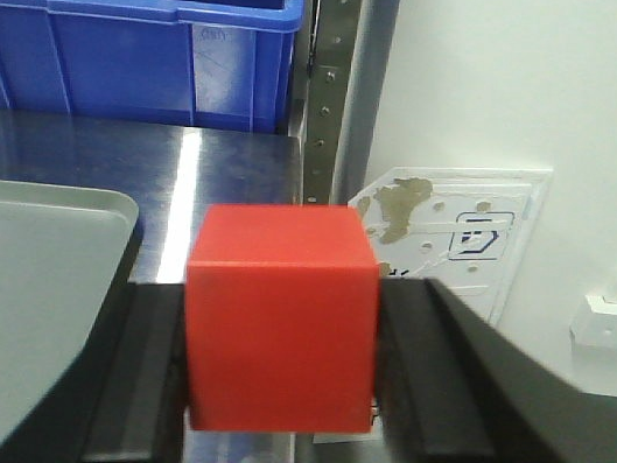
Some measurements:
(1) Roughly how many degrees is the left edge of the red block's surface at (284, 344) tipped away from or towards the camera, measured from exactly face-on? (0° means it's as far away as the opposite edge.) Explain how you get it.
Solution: Normal (right, down, forward): (0.09, 0.37, -0.93)
Result: towards the camera by 3°
